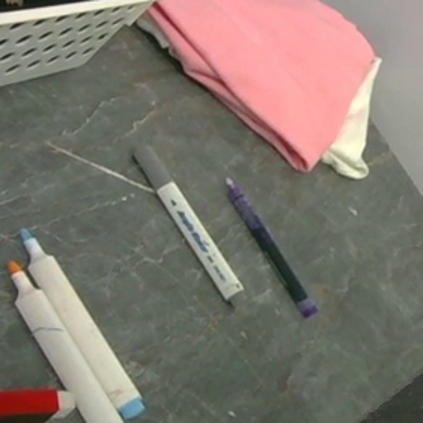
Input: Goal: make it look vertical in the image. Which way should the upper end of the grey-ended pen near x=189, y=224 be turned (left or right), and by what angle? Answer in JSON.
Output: {"turn": "right", "degrees": 33}
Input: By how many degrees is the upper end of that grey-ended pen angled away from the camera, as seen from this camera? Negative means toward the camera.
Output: 17
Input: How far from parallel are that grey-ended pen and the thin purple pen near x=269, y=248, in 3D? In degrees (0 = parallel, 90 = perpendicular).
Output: 3°
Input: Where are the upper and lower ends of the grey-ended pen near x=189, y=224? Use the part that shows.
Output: x=138, y=147 and x=237, y=297
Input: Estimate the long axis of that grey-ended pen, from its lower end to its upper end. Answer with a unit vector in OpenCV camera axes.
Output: (-0.49, -0.82, 0.30)
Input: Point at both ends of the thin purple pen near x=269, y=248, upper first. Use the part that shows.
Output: x=226, y=178 and x=312, y=315
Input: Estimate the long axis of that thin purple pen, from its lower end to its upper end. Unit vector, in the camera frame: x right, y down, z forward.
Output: (-0.46, -0.82, 0.34)
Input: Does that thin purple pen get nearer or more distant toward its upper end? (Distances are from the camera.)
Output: more distant
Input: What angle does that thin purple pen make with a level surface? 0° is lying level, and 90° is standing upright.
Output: 1°
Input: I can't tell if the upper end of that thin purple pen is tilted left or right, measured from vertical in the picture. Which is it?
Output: left
